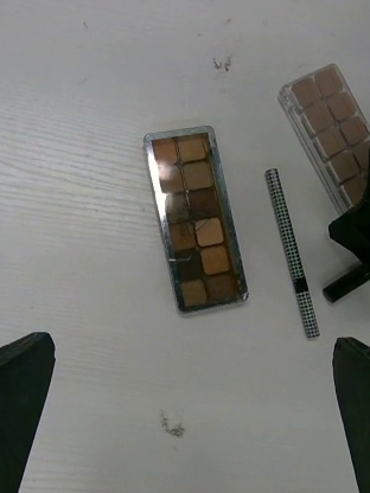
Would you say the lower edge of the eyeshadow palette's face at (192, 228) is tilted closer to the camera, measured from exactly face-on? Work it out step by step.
Normal (right, down, forward): x=0.13, y=-0.16, z=-0.98
Result: yes
